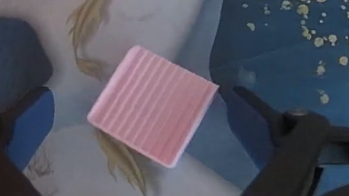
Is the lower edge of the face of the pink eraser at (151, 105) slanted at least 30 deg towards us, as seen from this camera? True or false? false
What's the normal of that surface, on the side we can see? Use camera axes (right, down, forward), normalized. (0.04, -0.32, -0.95)
